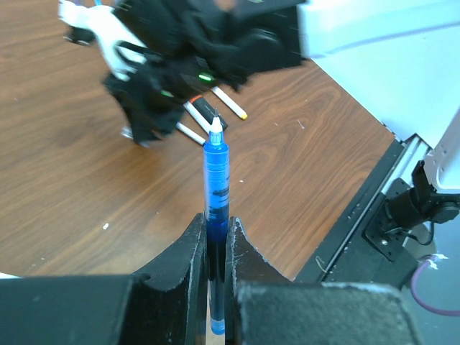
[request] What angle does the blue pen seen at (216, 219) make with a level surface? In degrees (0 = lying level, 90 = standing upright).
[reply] 50 degrees
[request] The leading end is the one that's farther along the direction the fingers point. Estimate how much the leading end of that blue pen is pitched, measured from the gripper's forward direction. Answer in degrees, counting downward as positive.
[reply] -64
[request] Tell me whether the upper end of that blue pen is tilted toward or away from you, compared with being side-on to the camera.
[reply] toward
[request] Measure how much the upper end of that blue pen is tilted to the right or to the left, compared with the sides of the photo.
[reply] 0 degrees
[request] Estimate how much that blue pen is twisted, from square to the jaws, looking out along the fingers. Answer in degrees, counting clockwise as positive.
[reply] 1
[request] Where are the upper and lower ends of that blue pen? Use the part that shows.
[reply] (216, 116) and (217, 334)
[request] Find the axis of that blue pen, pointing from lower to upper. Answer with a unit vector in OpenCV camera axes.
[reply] [0.02, -0.93, -0.37]
